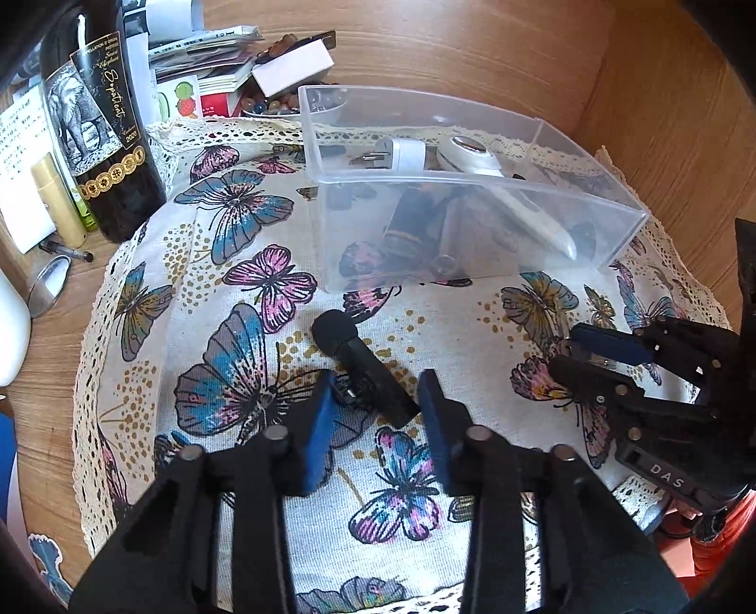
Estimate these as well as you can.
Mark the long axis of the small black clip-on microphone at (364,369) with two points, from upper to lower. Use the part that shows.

(321,313) and (407,423)

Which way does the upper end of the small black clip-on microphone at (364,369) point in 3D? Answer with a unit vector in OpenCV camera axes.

x=-0.61, y=-0.72, z=0.33

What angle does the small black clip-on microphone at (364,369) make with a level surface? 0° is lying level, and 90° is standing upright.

2 degrees.

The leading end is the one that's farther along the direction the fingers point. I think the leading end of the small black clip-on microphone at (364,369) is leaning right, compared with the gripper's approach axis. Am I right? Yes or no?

No.

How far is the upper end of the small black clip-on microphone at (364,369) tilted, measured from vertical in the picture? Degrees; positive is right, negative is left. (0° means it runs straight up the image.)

-38

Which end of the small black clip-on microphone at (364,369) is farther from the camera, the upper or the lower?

Upper.

